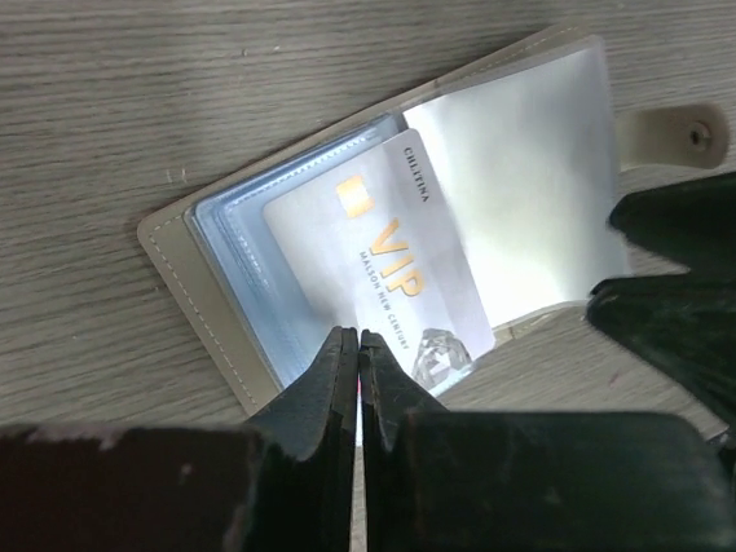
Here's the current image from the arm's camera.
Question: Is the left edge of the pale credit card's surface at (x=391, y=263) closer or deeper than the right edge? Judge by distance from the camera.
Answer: Closer

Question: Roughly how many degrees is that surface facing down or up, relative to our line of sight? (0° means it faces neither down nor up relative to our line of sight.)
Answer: Down by 12 degrees

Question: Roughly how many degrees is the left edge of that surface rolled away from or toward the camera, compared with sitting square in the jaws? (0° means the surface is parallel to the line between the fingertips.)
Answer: Toward the camera by 22 degrees

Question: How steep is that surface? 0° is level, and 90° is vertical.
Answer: 2 degrees

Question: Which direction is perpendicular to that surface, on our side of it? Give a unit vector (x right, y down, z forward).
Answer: (0.39, 0.21, -0.90)

